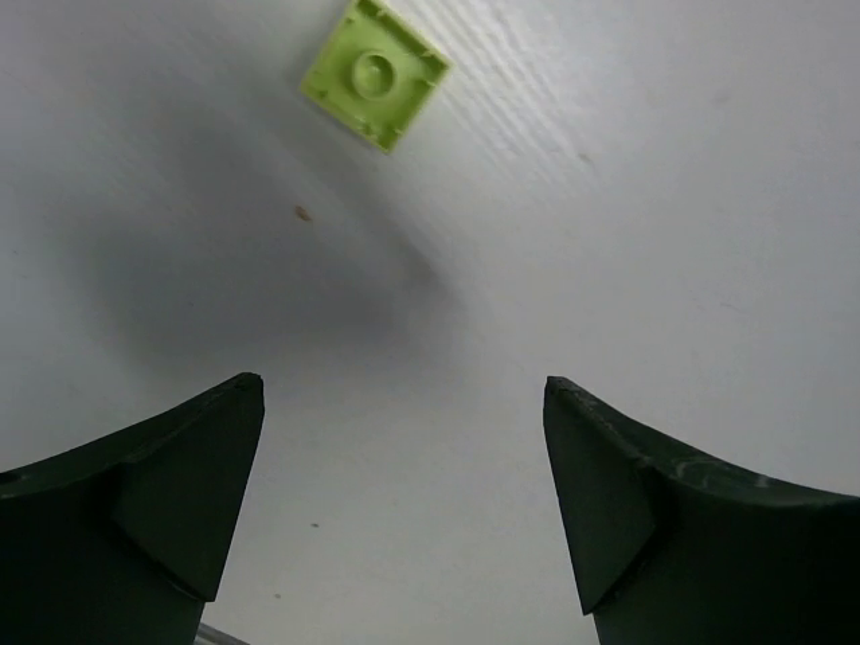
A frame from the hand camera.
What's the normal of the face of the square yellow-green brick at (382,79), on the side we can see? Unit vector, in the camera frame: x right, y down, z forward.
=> (0.10, 0.42, -0.90)
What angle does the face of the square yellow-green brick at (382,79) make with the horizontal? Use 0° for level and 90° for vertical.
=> 5°.
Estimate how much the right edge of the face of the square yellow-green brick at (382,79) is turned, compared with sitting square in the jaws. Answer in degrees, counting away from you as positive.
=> 6
